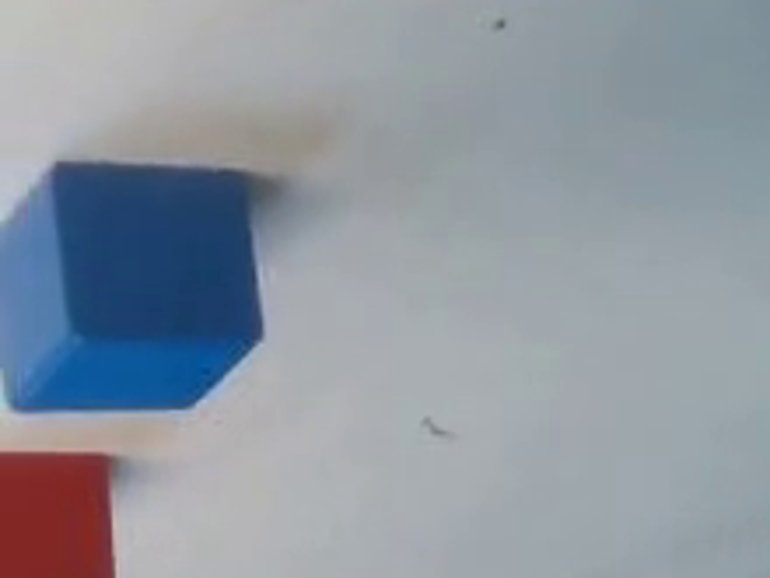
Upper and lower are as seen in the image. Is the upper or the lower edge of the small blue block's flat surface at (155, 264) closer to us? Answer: lower
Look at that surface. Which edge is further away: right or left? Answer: right
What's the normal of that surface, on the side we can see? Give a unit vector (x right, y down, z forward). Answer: [0.39, -0.41, -0.82]
